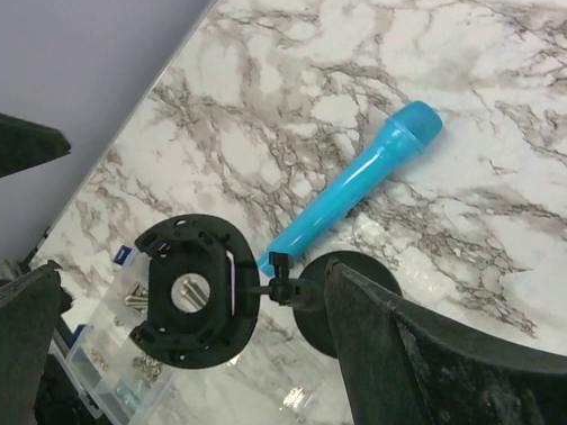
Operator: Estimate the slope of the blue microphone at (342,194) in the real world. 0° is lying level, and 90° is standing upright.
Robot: 5 deg
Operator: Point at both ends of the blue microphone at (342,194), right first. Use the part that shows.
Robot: (433,110) and (260,269)
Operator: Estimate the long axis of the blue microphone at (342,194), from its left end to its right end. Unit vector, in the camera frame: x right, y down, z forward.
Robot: x=0.71, y=-0.68, z=-0.19
